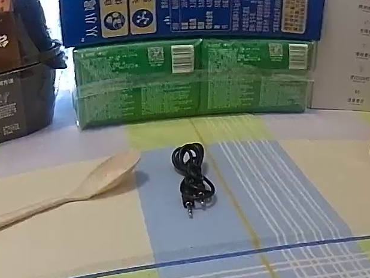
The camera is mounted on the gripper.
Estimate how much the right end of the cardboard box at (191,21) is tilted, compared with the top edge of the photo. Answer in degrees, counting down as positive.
-1

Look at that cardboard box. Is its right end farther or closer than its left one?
farther

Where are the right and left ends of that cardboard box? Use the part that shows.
(321,29) and (61,32)

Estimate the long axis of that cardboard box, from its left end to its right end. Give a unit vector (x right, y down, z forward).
(0.98, -0.08, 0.20)

